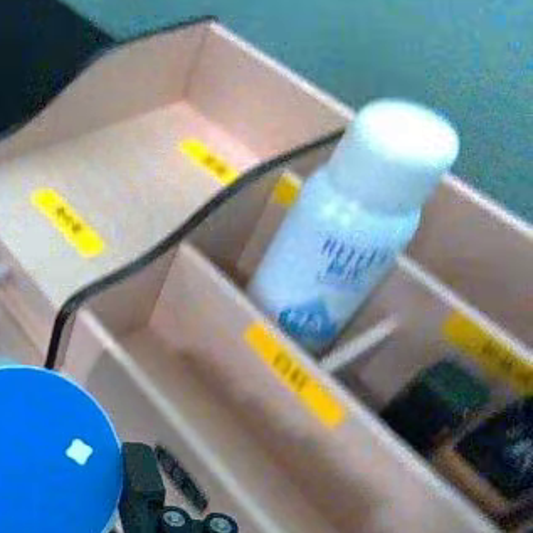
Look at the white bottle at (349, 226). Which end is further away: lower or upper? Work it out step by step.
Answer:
Ends: upper (425, 107); lower (281, 334)
Axis, lower to upper (right, down, forward): [0.37, -0.72, -0.58]
Result: lower
